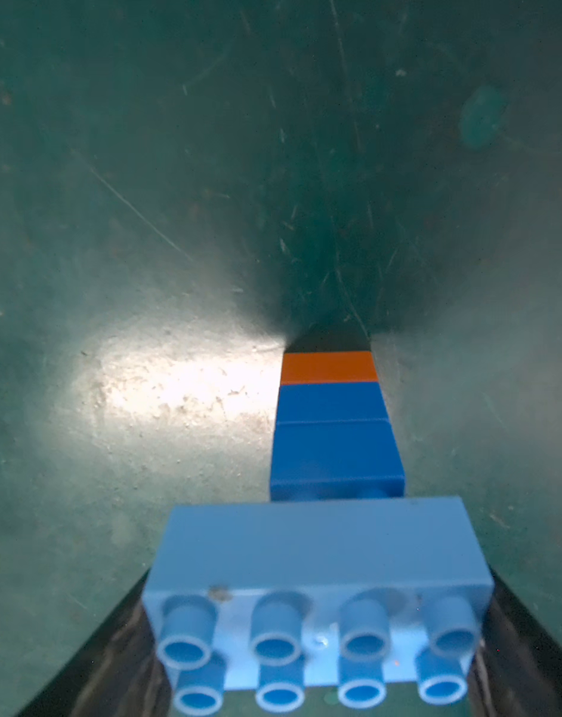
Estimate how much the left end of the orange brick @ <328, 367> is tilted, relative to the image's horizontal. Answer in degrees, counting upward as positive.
-2
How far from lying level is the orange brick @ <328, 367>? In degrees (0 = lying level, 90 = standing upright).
1 degree
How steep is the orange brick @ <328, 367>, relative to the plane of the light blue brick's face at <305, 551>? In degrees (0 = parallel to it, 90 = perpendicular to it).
2 degrees
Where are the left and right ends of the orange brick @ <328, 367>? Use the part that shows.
<280, 369> and <377, 366>
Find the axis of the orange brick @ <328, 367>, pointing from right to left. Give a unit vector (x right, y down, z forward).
x=-1.00, y=0.03, z=0.04
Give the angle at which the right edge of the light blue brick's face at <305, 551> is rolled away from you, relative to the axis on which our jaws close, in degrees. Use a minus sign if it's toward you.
0
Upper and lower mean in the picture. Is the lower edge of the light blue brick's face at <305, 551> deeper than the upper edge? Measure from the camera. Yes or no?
No
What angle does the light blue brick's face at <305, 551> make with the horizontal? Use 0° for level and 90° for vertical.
83 degrees
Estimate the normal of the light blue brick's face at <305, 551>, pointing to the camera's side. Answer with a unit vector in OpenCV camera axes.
x=-0.01, y=-0.85, z=-0.53
